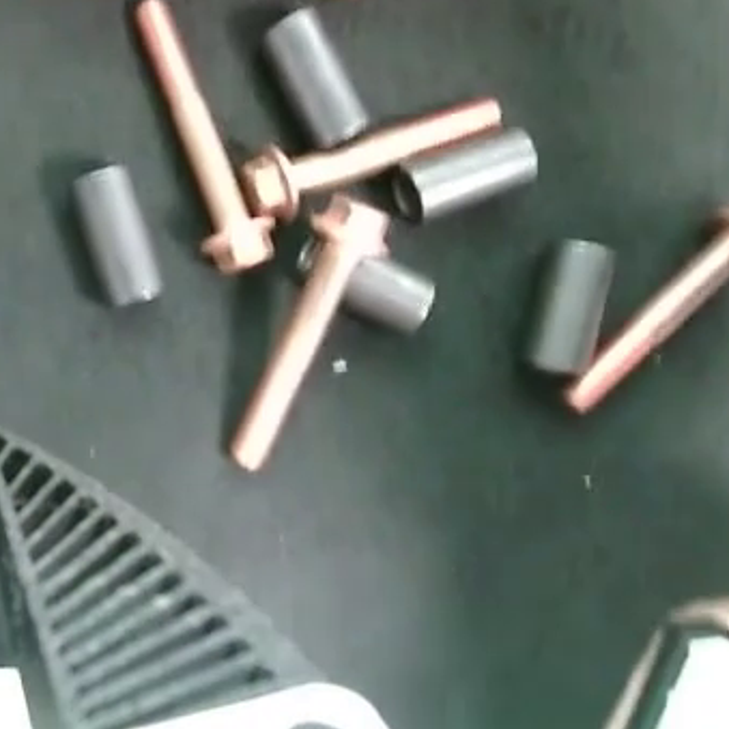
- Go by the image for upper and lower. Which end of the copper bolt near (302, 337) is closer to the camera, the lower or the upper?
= Upper.
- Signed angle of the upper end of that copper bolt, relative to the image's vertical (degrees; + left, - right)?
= -26
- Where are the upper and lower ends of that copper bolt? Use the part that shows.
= (367, 205) and (239, 465)
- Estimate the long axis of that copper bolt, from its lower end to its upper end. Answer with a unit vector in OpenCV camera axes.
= [0.44, -0.88, -0.21]
